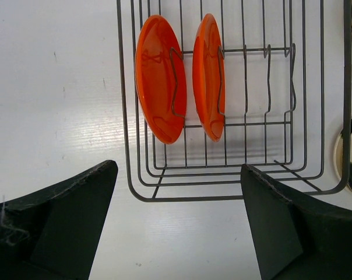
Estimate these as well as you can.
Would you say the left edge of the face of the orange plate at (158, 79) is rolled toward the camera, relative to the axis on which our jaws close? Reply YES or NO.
YES

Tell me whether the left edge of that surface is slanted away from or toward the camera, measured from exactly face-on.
Toward.

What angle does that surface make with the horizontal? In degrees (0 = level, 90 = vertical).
71°.

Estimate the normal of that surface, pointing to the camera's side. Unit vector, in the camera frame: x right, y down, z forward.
x=0.94, y=0.00, z=-0.35

